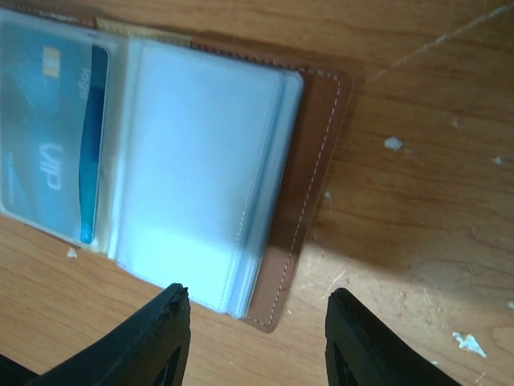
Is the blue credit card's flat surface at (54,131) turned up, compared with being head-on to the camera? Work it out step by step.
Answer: Normal (right, down, forward): x=-0.29, y=0.24, z=-0.93
Result: no
